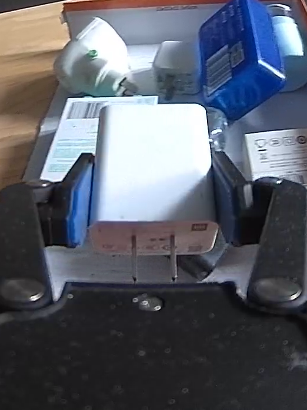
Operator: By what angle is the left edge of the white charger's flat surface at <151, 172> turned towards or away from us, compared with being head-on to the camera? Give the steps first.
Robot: Normal (right, down, forward): x=0.00, y=-0.52, z=-0.85
Result: 0°
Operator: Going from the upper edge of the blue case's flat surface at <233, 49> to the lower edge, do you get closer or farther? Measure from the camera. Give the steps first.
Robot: Normal (right, down, forward): x=-0.78, y=-0.29, z=-0.56
Result: closer
